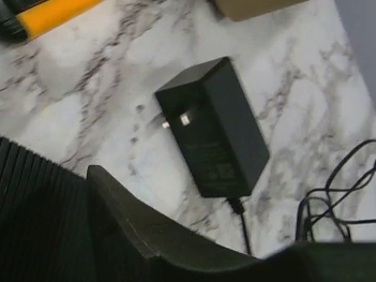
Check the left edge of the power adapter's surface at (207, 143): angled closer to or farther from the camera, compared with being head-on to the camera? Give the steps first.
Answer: Normal (right, down, forward): x=-0.42, y=0.42, z=-0.81
Result: Farther from the camera
